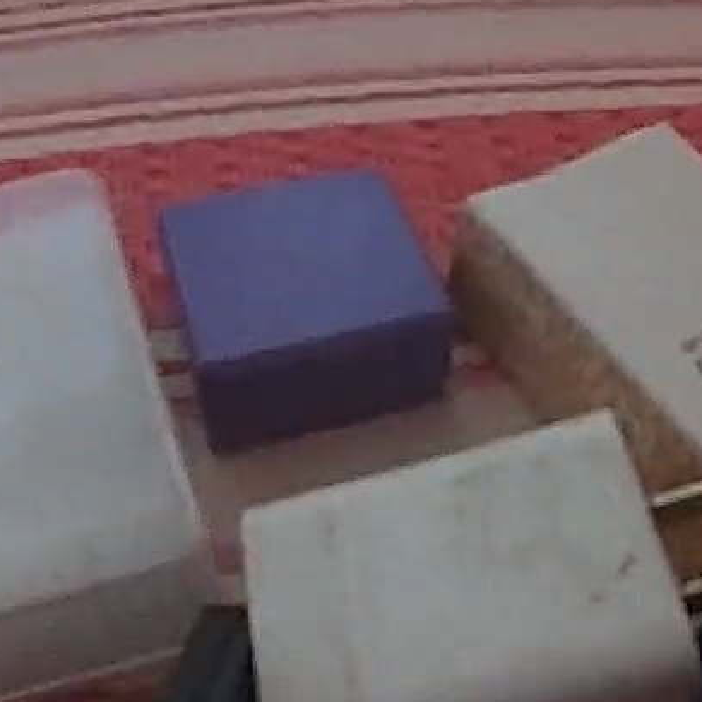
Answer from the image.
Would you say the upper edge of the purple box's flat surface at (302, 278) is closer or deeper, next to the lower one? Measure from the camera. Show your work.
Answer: Normal (right, down, forward): (0.01, -0.66, -0.75)
Result: Deeper.
